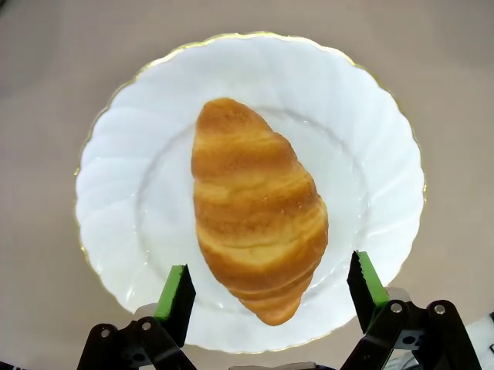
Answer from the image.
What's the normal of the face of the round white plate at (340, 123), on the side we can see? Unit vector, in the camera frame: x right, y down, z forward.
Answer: (0.06, 0.38, -0.92)
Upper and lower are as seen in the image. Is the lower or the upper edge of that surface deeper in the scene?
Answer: lower
